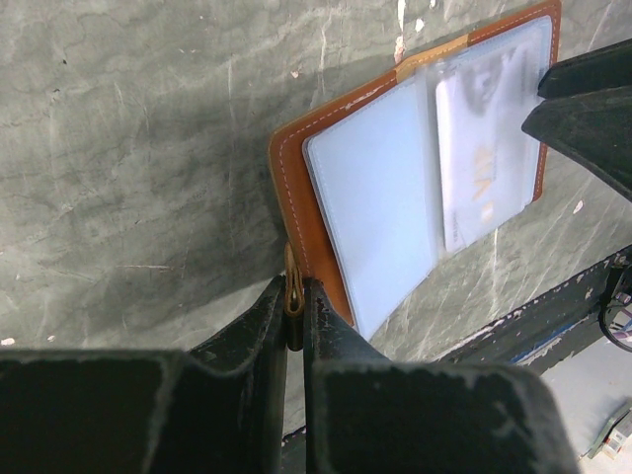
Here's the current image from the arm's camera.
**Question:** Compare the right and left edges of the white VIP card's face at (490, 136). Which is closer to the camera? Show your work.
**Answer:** Normal (right, down, forward): [0.50, 0.41, -0.76]
Result: Left

